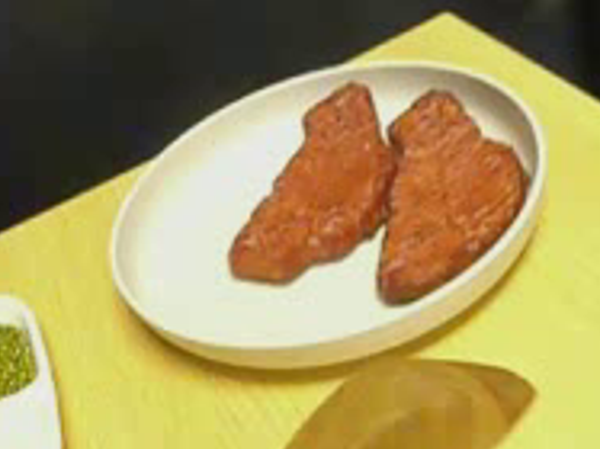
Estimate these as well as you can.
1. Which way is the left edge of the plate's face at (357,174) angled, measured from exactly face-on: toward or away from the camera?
Away.
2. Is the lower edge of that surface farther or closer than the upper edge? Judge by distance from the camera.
Closer.
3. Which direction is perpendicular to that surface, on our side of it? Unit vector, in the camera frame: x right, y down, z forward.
[-0.40, -0.65, -0.64]
